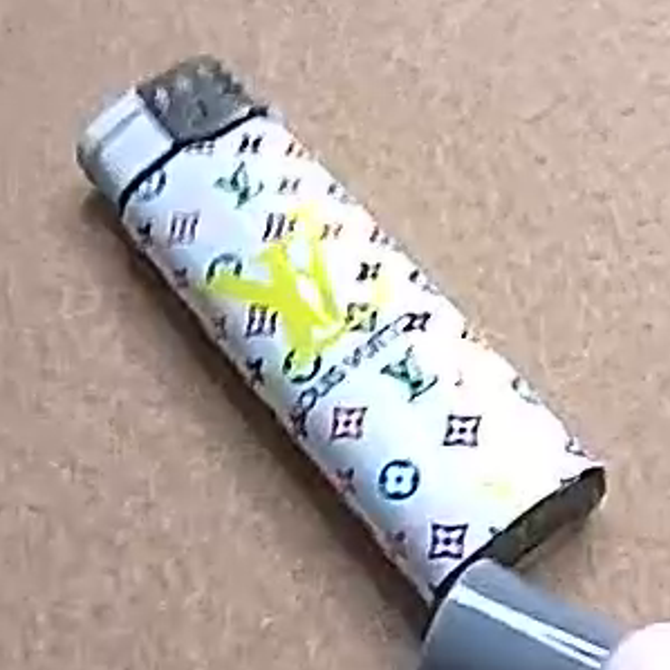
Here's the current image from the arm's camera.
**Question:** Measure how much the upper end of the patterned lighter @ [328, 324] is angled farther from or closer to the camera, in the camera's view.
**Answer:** 36 degrees farther from the camera

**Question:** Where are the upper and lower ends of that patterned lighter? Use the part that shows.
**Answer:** [122, 91] and [532, 560]

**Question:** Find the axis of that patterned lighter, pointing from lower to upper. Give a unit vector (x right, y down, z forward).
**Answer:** [-0.55, -0.63, 0.55]

